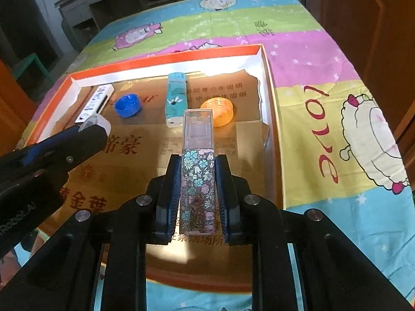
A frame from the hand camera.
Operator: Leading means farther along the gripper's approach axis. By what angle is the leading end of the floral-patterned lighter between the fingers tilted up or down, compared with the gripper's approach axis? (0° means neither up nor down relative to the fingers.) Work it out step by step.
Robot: Ends: upper (196, 109); lower (197, 234)
Axis, lower to upper (right, down, forward): x=-0.03, y=-0.92, z=0.38
Fingers: x=-0.04, y=-0.47, z=0.88
Result: 39 degrees up
